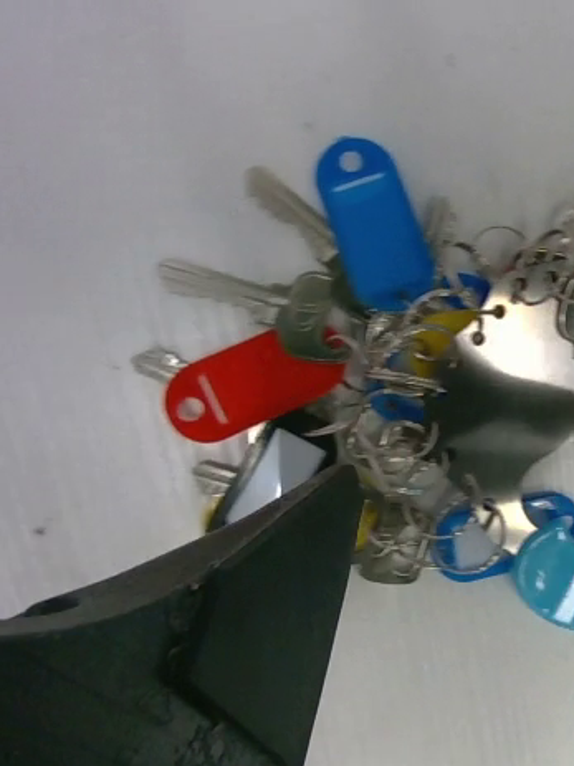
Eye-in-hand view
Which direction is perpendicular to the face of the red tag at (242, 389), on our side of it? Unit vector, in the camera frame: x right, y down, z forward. x=-0.12, y=0.04, z=-0.99
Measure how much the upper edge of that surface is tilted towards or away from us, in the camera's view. towards by 3 degrees
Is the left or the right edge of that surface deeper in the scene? left
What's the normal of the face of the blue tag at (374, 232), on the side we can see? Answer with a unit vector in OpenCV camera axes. x=-0.20, y=-0.02, z=-0.98
